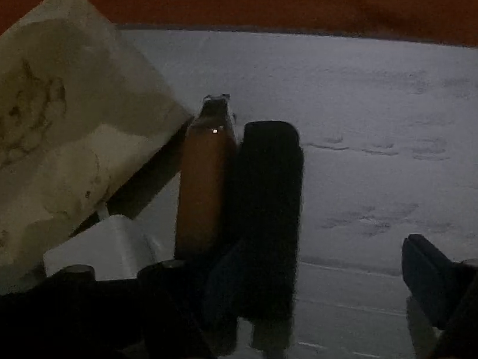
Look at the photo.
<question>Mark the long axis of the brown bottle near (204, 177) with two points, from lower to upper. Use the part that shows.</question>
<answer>(193, 261) and (218, 94)</answer>
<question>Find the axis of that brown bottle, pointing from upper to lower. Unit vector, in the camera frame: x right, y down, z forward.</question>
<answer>x=-0.11, y=0.93, z=-0.36</answer>
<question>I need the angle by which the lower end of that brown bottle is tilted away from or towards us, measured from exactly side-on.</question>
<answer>Towards by 21°.</answer>
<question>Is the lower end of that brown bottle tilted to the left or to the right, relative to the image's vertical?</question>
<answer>Left.</answer>
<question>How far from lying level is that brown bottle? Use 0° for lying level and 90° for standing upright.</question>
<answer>3°.</answer>
